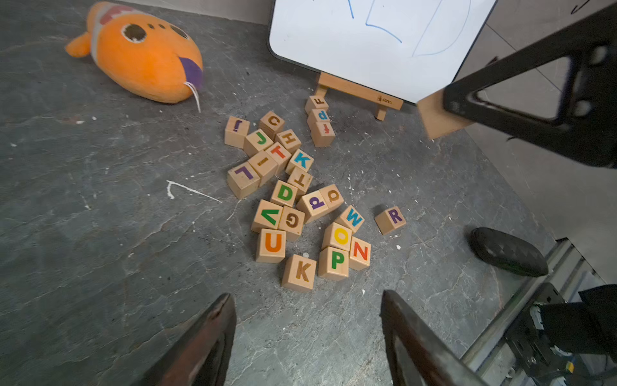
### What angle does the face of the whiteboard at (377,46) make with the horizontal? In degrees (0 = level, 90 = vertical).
62 degrees

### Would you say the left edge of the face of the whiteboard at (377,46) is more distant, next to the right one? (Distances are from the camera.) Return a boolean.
false

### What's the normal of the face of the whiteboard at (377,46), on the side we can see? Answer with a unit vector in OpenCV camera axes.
[0.27, 0.58, -0.76]

